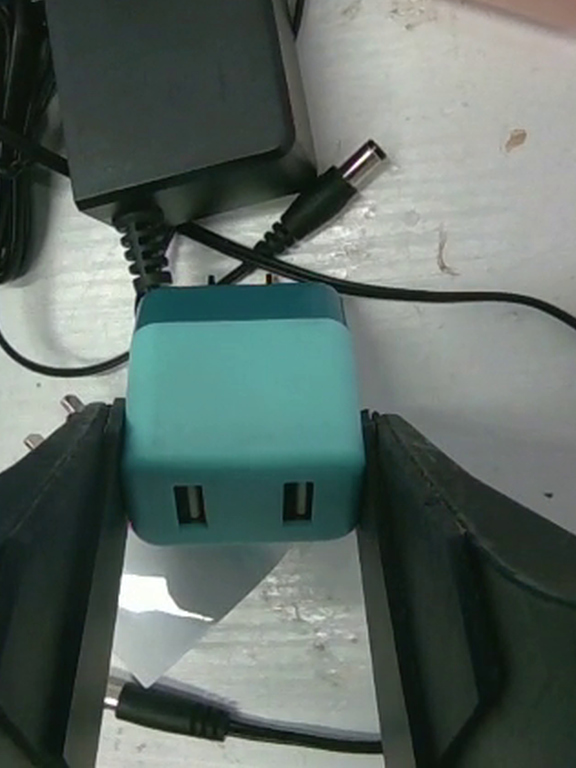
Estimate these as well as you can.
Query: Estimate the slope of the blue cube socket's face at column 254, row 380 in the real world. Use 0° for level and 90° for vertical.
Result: 48 degrees
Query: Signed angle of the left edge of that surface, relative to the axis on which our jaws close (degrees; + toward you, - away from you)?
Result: -2
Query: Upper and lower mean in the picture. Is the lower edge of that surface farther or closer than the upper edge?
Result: Closer
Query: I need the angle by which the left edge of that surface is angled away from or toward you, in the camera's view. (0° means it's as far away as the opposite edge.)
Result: Away by 2 degrees
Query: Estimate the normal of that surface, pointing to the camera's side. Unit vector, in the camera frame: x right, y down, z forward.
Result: [0.00, -0.67, -0.75]
